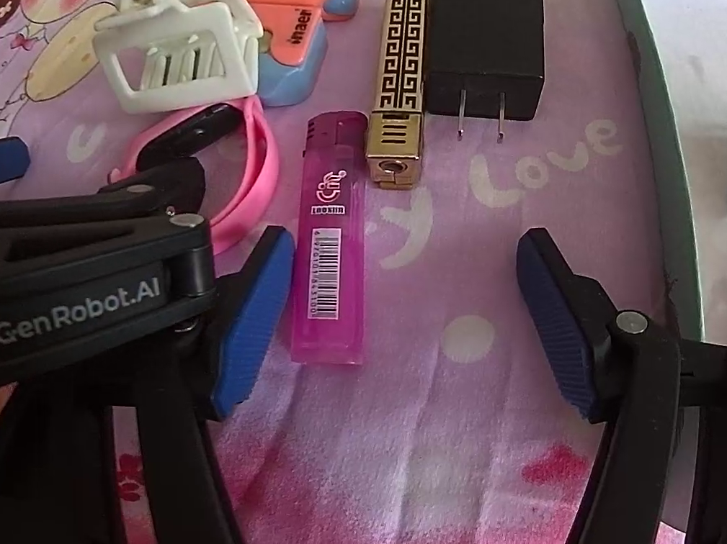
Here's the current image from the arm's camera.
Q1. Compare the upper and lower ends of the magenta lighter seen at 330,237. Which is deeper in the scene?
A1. Upper.

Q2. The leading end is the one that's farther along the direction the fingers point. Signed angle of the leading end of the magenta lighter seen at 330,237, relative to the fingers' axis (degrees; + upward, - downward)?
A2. 41

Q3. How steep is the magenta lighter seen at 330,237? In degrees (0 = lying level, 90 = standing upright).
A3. 0°.

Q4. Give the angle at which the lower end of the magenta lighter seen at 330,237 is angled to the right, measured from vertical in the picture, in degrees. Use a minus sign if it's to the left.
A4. -2

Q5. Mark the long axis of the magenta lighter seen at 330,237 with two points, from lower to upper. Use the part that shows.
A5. 327,364 and 337,110

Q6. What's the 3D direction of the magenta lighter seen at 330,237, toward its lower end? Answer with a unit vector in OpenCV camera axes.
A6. [-0.01, 0.97, -0.25]

